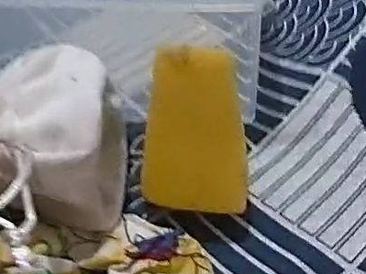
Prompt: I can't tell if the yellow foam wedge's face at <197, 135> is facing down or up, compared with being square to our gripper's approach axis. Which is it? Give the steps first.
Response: Normal (right, down, forward): x=0.11, y=0.00, z=-0.99
Fingers: x=-0.09, y=-0.64, z=0.76
Result: up

